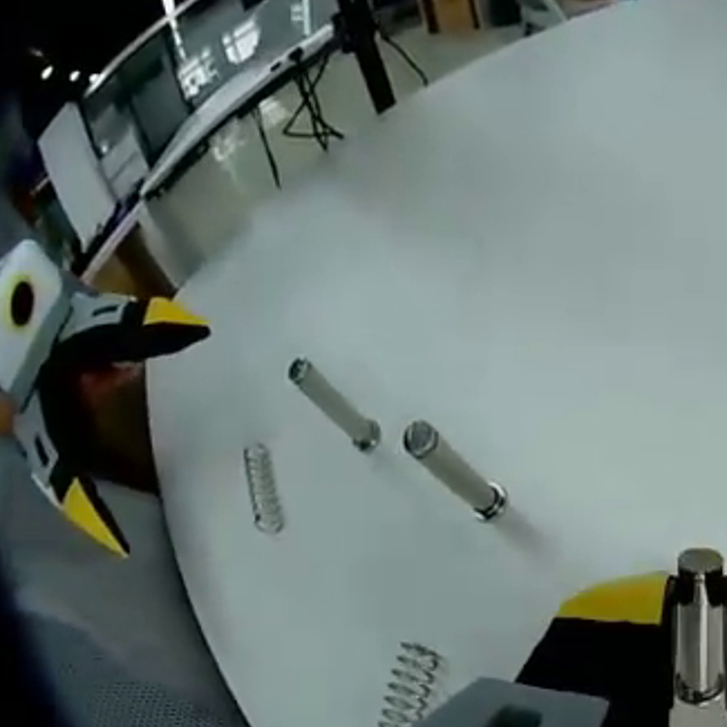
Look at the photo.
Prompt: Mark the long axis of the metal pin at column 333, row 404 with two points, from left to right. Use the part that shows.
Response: column 293, row 363 and column 375, row 444

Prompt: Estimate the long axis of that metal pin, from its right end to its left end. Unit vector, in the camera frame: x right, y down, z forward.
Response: (-0.54, -0.59, -0.60)

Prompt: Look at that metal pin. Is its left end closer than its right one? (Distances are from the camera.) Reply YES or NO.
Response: YES

